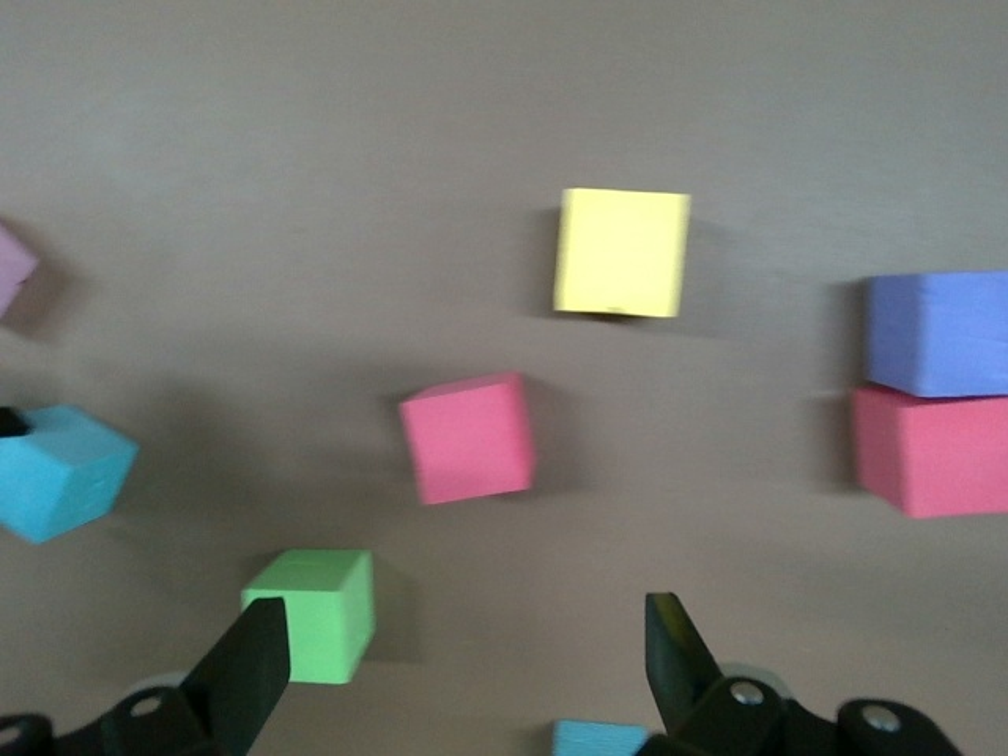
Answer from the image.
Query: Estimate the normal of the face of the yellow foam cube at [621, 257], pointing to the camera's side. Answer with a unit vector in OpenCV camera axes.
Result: x=-0.14, y=0.15, z=-0.98
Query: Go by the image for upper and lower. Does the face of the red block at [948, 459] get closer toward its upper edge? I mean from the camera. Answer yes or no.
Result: yes
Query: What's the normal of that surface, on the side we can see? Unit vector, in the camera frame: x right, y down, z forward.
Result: x=-0.14, y=0.13, z=-0.98
